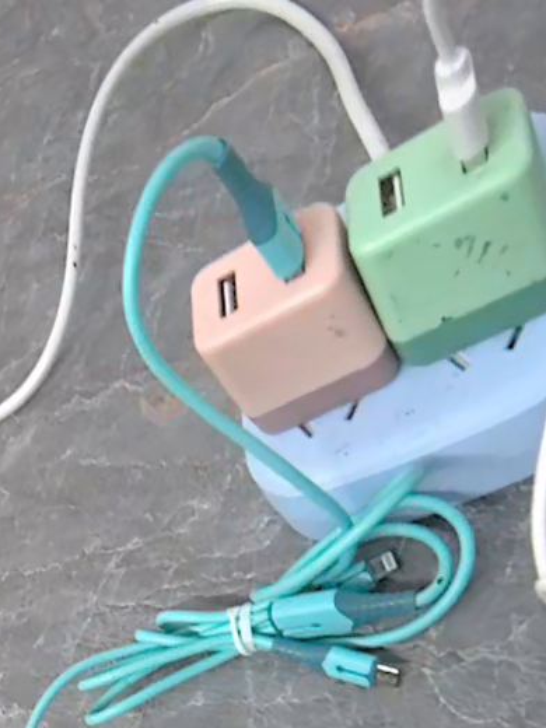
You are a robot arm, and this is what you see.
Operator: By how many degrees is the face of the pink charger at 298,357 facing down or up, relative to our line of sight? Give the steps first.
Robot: Normal (right, down, forward): x=0.13, y=0.75, z=-0.65
Result: 49° down
